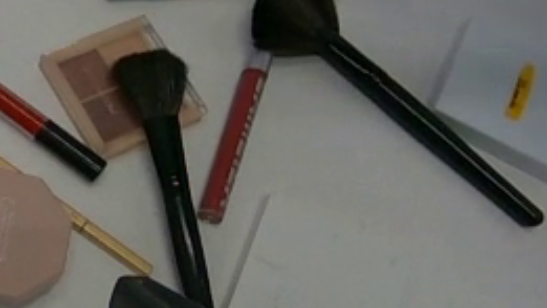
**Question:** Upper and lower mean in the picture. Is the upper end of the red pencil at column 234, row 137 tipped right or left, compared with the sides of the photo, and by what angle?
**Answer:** 17° right.

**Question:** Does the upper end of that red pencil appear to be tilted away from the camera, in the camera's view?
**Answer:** Yes.

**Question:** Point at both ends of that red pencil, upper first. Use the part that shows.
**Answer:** column 261, row 51 and column 208, row 221

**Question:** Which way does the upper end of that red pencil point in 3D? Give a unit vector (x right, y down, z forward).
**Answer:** [0.22, -0.83, 0.52]

